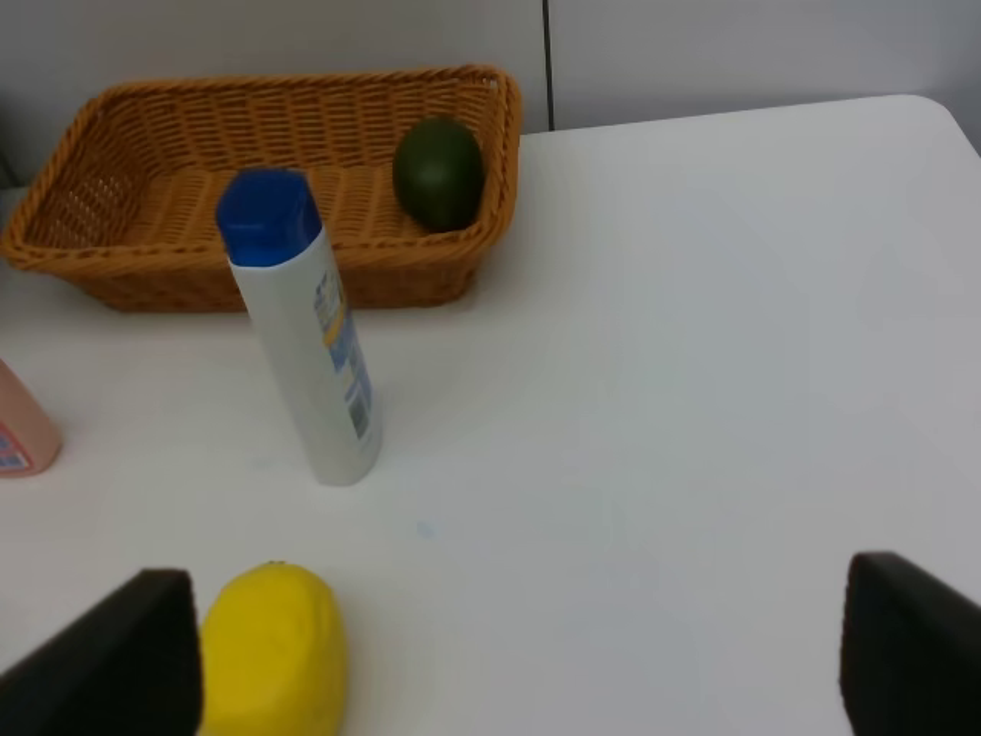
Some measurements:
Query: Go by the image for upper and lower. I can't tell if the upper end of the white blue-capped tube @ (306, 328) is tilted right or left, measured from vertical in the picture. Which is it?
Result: left
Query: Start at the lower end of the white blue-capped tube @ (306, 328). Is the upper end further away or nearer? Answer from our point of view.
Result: nearer
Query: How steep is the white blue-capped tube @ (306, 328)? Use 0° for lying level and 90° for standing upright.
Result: 89°
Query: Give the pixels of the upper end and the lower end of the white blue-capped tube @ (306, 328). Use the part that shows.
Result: (252, 168) and (357, 482)
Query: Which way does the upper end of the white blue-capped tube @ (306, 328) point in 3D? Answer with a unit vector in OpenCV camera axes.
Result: x=-0.10, y=-0.69, z=-0.72
